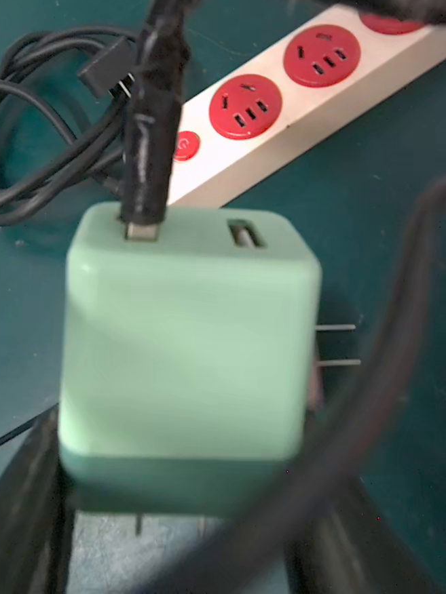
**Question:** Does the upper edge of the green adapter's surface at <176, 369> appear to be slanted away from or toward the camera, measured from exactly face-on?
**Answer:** Toward

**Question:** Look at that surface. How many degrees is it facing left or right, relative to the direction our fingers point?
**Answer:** 0 degrees

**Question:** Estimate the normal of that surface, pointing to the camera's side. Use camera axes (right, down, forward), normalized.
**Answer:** [0.12, 0.38, -0.92]

